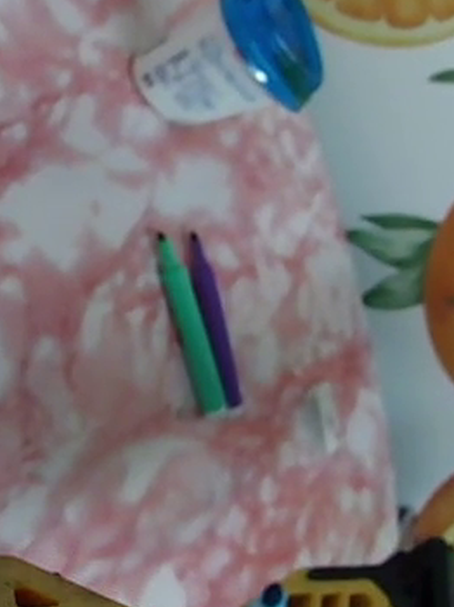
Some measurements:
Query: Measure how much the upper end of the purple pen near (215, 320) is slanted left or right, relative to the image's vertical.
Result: left by 15 degrees
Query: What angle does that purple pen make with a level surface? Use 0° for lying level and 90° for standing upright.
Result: 4 degrees
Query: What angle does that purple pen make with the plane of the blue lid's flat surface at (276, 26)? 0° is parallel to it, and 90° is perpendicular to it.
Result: 7 degrees
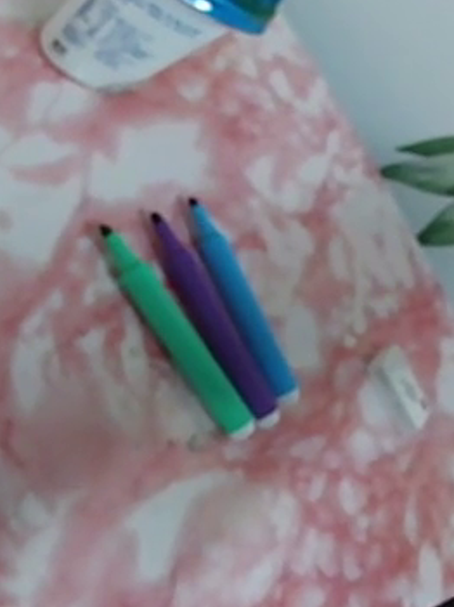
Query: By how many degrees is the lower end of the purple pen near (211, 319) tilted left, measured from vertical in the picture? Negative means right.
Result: -31
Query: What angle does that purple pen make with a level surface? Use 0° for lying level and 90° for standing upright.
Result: 4 degrees
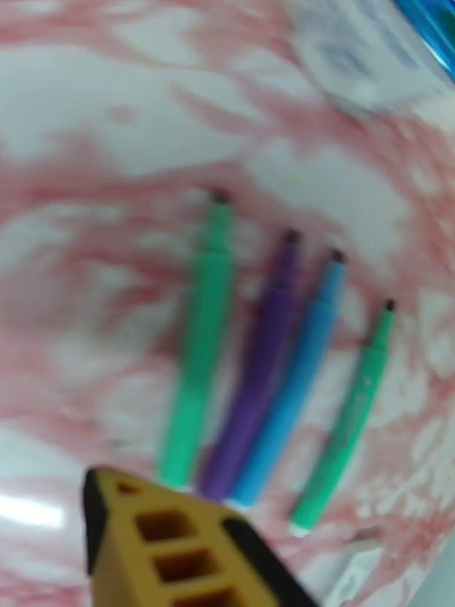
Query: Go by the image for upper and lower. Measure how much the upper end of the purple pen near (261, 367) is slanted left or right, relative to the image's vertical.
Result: right by 17 degrees
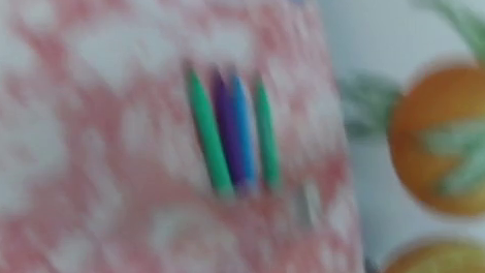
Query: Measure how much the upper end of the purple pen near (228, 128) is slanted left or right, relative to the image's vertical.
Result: left by 11 degrees
